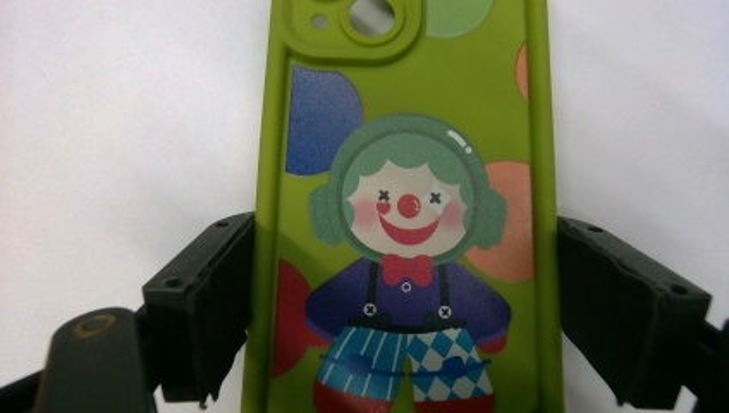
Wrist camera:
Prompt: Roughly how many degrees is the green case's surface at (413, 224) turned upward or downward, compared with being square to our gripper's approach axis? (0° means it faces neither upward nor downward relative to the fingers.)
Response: 27 degrees upward

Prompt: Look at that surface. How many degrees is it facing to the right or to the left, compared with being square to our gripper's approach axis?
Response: 1 degree to the left

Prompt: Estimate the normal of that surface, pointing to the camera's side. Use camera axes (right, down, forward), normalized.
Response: [-0.01, -0.16, -0.99]

